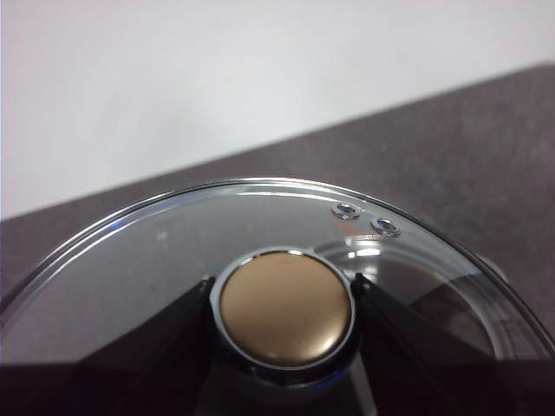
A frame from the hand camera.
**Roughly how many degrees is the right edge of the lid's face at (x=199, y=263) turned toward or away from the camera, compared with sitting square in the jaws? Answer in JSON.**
{"direction": "away", "degrees": 3}

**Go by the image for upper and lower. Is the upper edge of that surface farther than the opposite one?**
yes

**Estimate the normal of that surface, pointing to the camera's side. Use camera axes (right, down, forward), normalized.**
x=0.03, y=-0.60, z=-0.80

